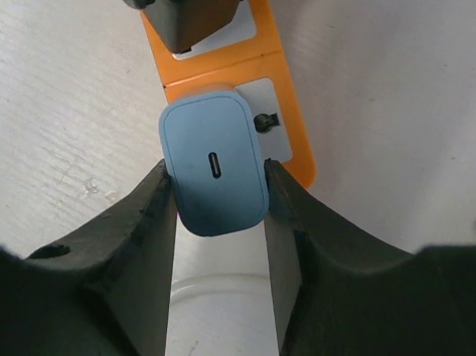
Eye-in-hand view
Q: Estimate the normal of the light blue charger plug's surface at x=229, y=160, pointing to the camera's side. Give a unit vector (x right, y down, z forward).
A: (0.06, 0.17, -0.98)
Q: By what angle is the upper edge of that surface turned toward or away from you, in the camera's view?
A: toward me by 7 deg
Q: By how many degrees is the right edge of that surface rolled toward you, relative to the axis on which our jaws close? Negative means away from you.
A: -2
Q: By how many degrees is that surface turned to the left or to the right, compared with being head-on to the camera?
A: to the right by 2 deg
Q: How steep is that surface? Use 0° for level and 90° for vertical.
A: 11 deg
